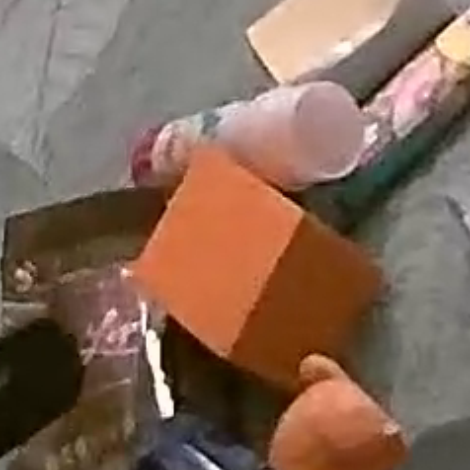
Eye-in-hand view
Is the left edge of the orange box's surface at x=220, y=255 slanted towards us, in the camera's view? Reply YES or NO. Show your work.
Normal (right, down, forward): [-0.53, -0.39, -0.75]
Result: NO
